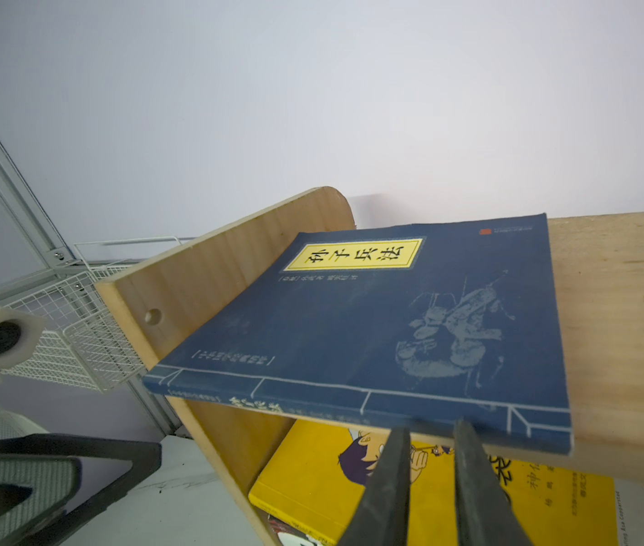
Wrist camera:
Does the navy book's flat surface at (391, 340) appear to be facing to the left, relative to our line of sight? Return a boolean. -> true
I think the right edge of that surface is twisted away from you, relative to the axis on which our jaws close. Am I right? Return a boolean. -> false
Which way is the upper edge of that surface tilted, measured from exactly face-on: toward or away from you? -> away from me
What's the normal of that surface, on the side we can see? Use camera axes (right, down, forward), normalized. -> x=-0.37, y=-0.82, z=-0.43
